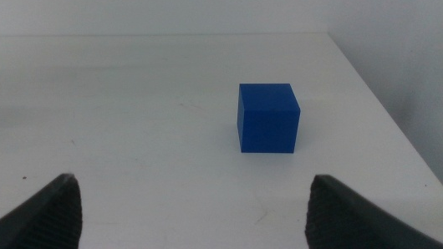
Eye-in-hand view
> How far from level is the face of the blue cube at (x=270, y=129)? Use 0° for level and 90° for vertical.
88 degrees
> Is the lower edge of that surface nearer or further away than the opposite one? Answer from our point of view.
further away
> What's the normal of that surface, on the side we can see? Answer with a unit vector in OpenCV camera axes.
[0.04, 0.62, -0.78]
